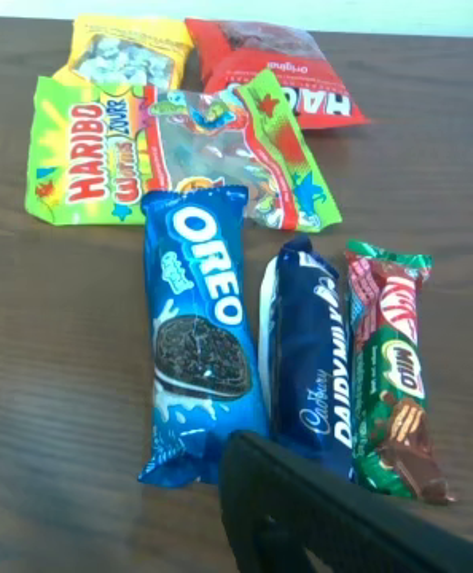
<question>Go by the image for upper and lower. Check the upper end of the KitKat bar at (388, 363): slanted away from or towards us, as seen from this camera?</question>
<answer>Away from us</answer>
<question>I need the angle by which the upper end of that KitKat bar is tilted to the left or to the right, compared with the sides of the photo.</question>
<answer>2 deg to the left</answer>
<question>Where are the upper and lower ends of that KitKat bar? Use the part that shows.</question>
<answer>(383, 238) and (393, 496)</answer>
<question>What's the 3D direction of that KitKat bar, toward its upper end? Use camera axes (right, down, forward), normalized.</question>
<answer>x=0.12, y=-0.73, z=0.68</answer>
